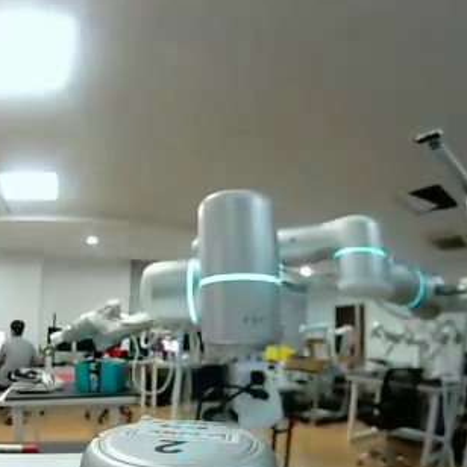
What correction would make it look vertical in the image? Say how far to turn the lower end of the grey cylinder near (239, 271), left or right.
Turn it left by 4 deg
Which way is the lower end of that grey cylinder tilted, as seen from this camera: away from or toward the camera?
Toward the camera
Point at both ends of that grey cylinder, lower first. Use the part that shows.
(244, 352) and (232, 191)
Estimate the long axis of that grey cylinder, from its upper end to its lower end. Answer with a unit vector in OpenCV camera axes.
(0.07, 0.94, -0.34)
